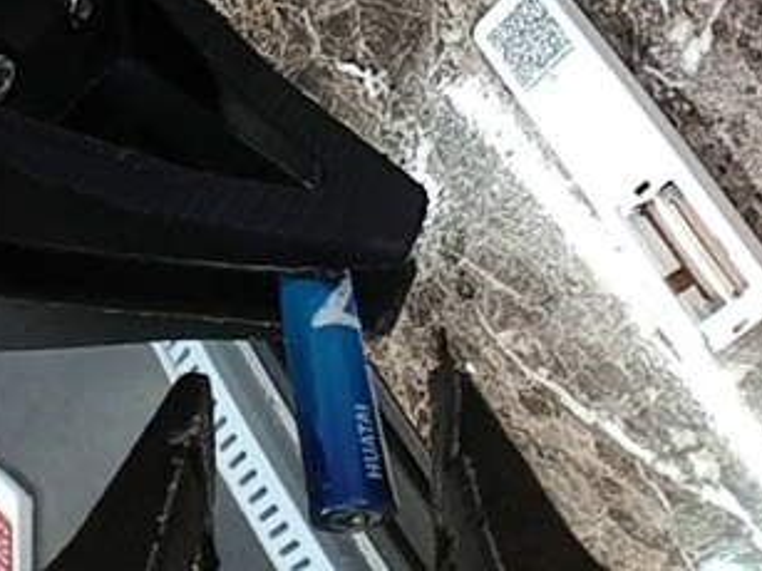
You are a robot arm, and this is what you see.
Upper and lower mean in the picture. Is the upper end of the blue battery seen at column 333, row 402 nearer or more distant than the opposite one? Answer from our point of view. more distant
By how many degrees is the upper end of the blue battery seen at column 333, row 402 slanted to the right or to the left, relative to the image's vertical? to the left by 10 degrees
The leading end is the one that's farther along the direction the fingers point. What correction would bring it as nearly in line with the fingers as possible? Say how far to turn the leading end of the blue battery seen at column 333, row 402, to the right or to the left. turn it to the right by 10 degrees
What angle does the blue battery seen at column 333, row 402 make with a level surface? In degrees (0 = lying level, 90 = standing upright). 16 degrees
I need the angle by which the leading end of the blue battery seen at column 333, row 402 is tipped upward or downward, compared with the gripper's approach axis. upward by 22 degrees
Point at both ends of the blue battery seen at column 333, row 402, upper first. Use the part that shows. column 310, row 275 and column 356, row 529
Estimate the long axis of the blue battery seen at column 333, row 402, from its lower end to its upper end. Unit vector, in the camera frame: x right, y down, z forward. (-0.20, -0.91, 0.36)
